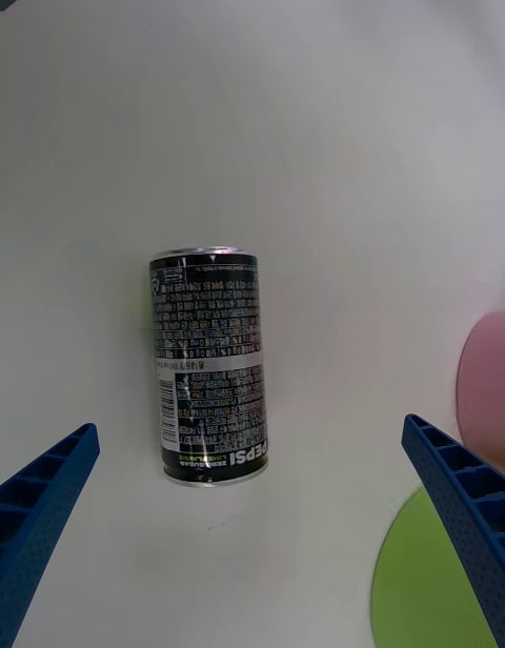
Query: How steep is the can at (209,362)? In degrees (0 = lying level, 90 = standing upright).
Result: 2°
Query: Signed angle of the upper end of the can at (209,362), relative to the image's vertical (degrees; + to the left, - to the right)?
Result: 2
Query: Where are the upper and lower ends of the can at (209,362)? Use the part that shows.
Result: (204,247) and (215,484)
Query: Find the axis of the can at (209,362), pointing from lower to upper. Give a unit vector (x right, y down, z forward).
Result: x=-0.05, y=-1.00, z=0.02
